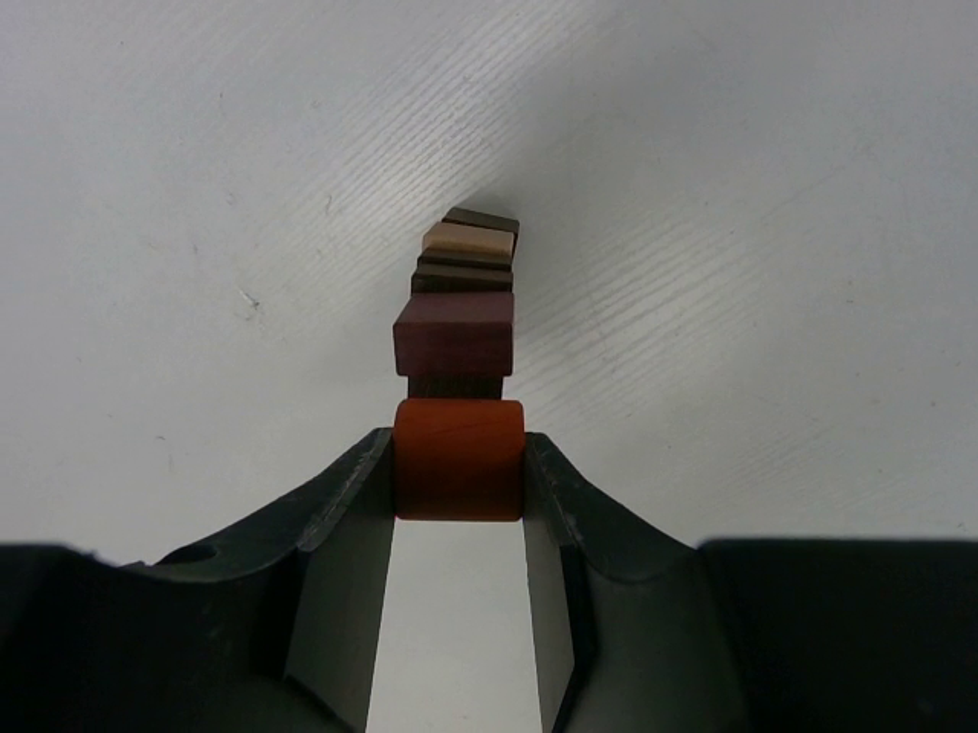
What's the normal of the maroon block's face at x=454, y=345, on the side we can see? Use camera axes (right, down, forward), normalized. [-0.09, 0.32, -0.94]
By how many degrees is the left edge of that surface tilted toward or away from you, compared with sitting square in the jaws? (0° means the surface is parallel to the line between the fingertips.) 5° away from me.
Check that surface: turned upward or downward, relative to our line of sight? Downward.
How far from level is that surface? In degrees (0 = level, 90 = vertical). 4°.
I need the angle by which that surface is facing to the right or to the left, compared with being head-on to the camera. 8° to the left.
